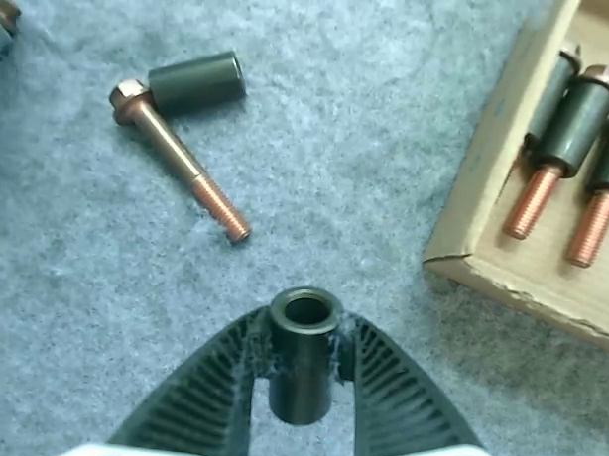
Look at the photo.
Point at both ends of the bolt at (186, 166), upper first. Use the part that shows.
(117, 85) and (246, 237)
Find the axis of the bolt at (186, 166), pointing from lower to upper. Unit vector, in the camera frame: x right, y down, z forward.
[-0.64, -0.77, 0.03]
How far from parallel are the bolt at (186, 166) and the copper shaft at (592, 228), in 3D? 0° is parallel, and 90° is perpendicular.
63°.
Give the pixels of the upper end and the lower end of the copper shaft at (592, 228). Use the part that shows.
(608, 189) and (577, 265)
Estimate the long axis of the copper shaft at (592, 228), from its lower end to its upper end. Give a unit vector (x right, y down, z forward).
[0.39, -0.92, 0.02]
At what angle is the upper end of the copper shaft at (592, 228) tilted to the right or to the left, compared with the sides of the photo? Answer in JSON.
{"direction": "right", "degrees": 22}
